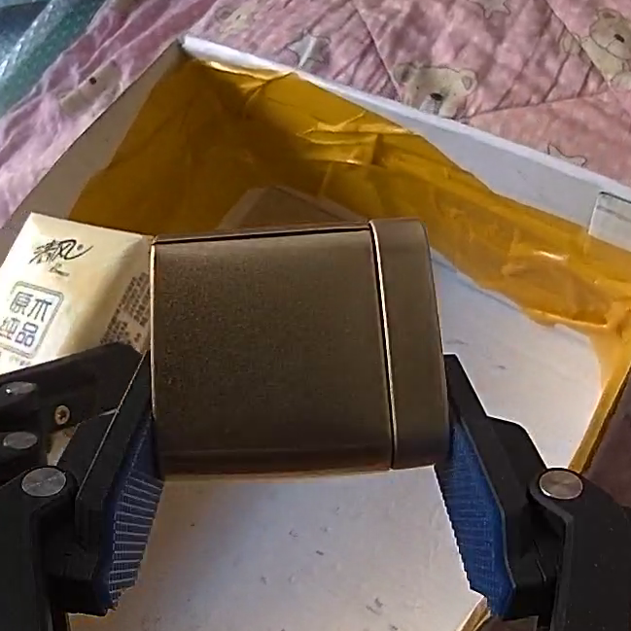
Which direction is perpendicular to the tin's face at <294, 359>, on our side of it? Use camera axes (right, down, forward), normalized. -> [-0.02, -0.20, -0.98]
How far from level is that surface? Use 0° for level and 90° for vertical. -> 17°
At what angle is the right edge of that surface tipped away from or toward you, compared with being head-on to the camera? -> toward by 3°
